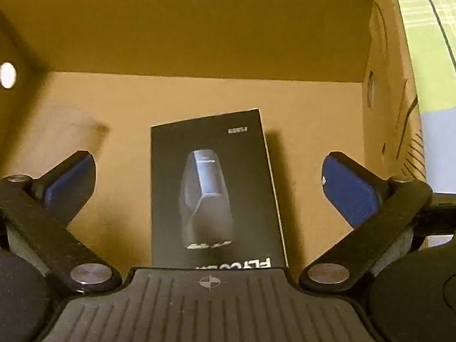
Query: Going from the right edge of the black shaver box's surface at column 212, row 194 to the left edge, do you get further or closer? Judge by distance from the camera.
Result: Further
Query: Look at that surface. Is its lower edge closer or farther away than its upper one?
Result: Closer
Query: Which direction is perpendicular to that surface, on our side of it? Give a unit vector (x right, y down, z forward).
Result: (-0.14, -0.42, -0.90)
